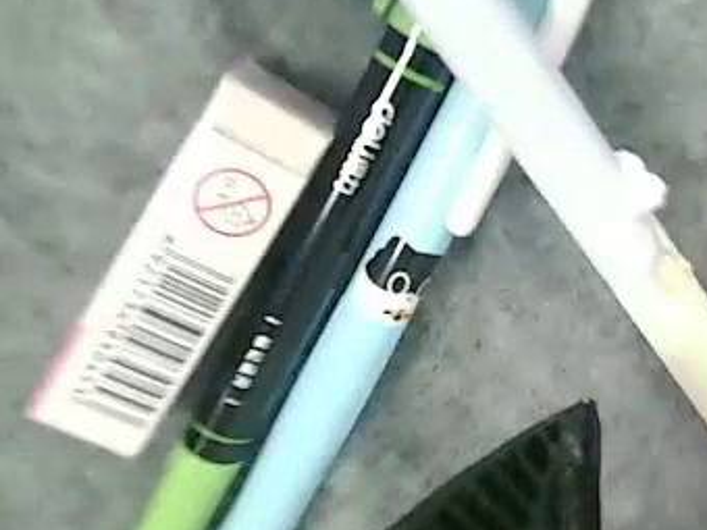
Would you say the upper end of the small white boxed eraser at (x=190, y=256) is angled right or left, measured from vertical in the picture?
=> right
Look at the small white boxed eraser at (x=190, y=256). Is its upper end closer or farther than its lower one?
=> closer
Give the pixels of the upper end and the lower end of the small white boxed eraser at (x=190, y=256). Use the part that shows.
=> (x=289, y=85) and (x=84, y=441)
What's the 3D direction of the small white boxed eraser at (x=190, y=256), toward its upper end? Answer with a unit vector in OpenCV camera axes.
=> x=0.48, y=-0.82, z=-0.31
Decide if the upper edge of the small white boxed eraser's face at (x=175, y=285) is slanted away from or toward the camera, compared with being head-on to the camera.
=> toward the camera
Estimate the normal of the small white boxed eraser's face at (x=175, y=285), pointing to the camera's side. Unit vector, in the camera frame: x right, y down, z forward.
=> x=-0.07, y=0.31, z=-0.95
